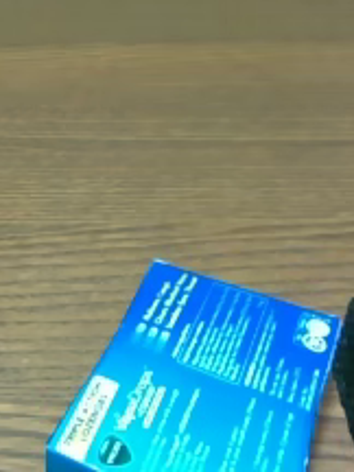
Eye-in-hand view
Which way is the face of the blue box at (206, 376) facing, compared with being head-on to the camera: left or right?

right

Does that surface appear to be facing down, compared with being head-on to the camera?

no

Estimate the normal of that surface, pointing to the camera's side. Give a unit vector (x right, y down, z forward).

(0.08, -0.79, -0.61)

